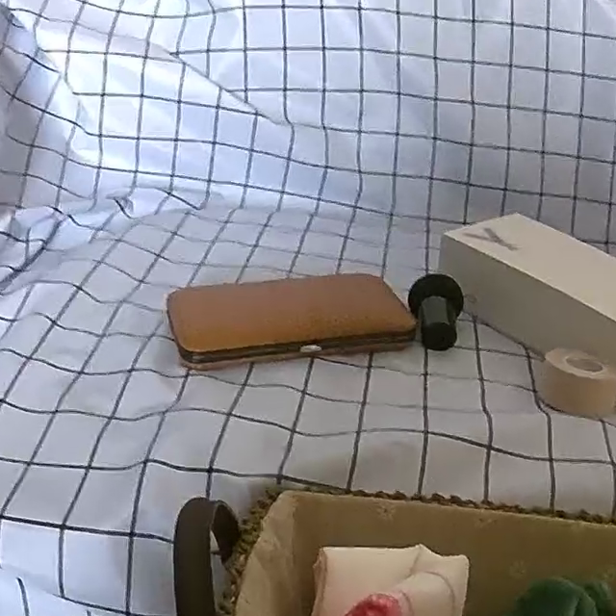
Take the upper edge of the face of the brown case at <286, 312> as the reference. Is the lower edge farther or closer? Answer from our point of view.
Closer.
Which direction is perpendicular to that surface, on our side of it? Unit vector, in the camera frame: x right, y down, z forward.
[0.07, -0.84, -0.53]
